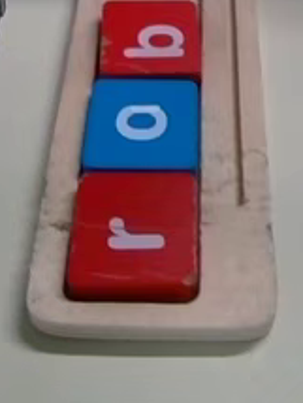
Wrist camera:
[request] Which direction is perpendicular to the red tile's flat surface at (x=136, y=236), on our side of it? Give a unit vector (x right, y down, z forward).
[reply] x=0.01, y=-0.51, z=-0.86
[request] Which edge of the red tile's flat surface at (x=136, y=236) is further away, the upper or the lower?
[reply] Upper.
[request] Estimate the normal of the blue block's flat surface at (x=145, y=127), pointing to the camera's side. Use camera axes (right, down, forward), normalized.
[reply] x=0.00, y=-0.53, z=-0.85
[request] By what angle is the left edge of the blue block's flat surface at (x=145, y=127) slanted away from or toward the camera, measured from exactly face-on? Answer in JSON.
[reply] {"direction": "none", "degrees": 0}
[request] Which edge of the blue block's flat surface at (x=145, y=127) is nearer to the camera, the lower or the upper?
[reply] Lower.
